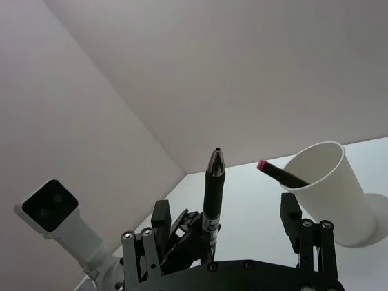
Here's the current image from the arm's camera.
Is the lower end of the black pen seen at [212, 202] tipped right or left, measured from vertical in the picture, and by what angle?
5° left
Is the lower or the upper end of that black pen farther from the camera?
the lower end
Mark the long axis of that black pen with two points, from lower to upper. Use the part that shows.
[208, 263] and [217, 147]
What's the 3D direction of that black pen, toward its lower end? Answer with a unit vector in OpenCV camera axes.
[0.00, 0.74, 0.67]
